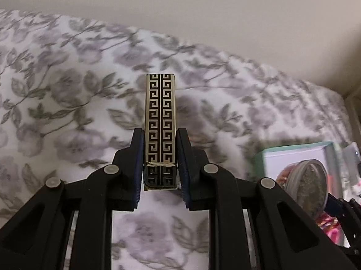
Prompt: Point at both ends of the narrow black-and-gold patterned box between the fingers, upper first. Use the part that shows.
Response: <161, 73> and <159, 190>

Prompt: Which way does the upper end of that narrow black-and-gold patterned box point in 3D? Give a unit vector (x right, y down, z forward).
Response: (-0.02, -0.98, 0.19)

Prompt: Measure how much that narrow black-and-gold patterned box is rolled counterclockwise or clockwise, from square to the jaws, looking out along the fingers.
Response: 2 degrees clockwise

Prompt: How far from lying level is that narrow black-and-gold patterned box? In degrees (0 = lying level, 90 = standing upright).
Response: 11 degrees

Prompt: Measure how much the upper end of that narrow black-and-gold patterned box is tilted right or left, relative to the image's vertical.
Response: 1 degree right

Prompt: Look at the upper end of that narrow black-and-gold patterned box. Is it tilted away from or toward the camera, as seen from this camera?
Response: away

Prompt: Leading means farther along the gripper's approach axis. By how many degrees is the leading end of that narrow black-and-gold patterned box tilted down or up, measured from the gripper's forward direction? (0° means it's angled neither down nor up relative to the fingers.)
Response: 49 degrees up

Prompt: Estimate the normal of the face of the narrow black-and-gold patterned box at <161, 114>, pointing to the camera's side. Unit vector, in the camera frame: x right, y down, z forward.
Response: (0.08, -0.23, -0.97)

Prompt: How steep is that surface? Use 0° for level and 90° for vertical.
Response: 13 degrees

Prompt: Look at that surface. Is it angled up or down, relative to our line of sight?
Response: up

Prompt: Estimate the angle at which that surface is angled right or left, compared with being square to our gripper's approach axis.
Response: 3 degrees left

